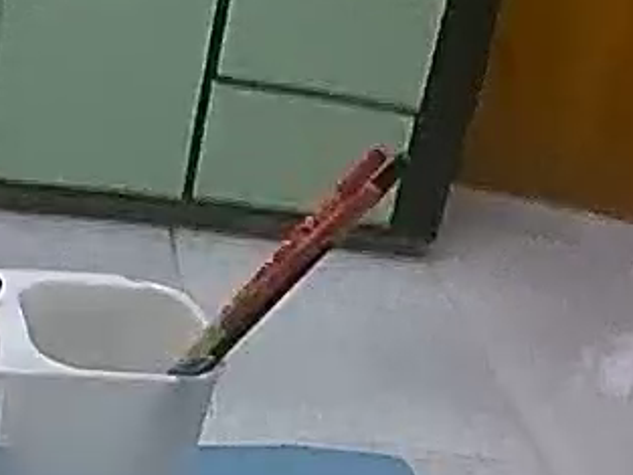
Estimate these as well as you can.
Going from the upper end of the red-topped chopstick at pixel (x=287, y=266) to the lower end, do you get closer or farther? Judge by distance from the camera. Farther
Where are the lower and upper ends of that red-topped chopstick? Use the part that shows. (x=180, y=378) and (x=395, y=156)
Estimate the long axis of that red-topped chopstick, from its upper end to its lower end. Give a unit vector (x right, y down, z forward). x=-0.66, y=0.70, z=0.27
